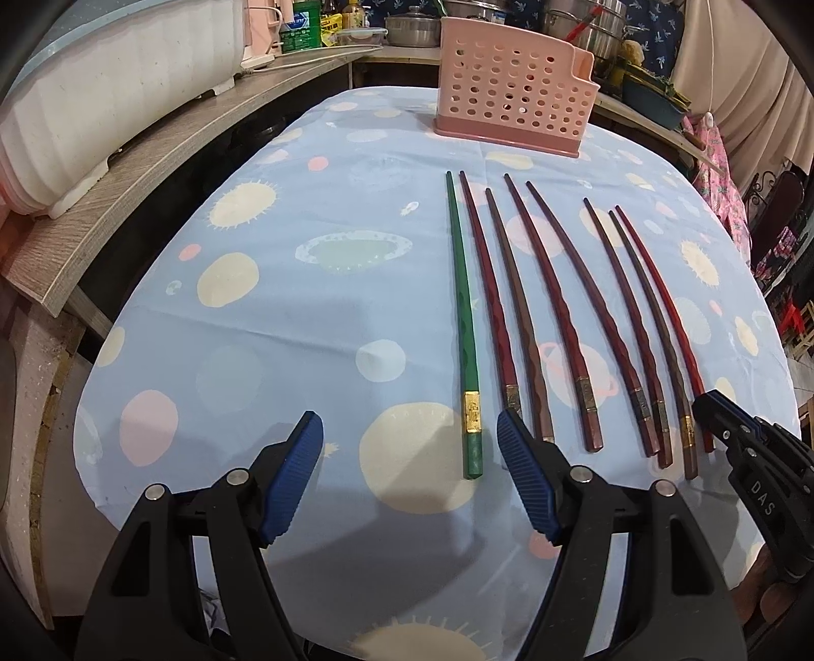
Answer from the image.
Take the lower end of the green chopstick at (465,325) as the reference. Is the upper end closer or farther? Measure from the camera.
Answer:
farther
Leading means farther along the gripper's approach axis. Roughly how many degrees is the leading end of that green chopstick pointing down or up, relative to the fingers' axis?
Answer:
42 degrees up
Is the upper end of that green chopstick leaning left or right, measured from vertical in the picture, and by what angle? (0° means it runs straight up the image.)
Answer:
5 degrees left
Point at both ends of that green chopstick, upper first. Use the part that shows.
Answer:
(448,171) and (473,479)
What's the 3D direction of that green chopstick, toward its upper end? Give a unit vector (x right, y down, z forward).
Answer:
(0.03, -0.84, 0.54)
